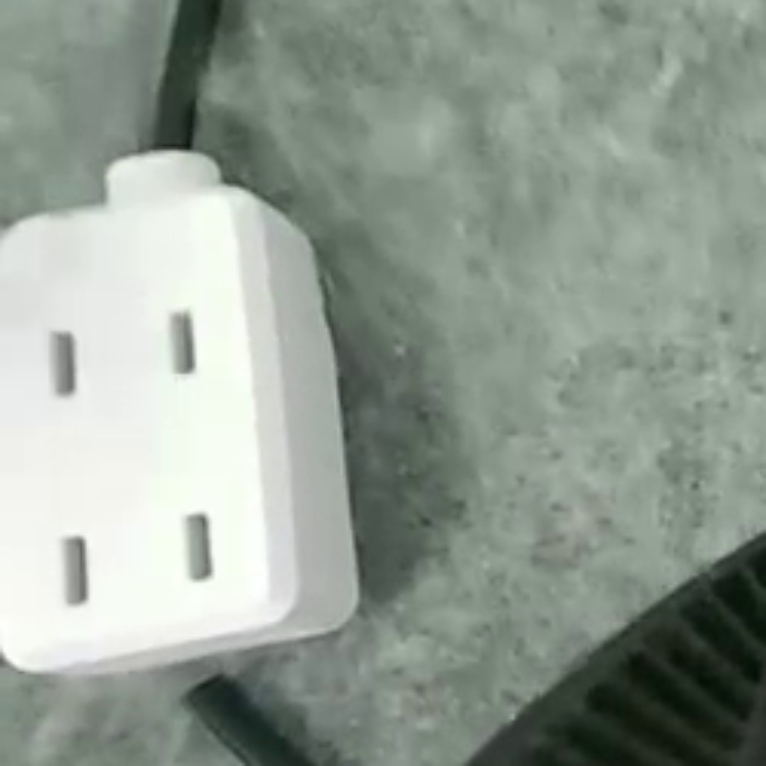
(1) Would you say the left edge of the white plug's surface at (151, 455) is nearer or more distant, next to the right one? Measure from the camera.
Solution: More distant.
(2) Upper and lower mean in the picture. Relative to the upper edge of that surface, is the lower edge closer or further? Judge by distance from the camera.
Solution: Closer.
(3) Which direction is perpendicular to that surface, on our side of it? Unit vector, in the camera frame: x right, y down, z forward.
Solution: x=-0.36, y=-0.17, z=-0.92
